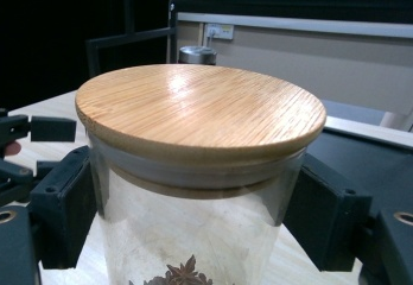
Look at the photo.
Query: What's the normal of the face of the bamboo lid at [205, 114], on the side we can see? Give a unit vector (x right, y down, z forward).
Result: (0.12, -0.86, -0.50)
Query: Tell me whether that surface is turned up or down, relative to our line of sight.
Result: Up.
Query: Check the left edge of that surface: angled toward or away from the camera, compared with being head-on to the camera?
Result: Toward the camera.
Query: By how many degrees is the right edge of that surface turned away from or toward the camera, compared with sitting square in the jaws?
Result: Away from the camera by 1 degree.
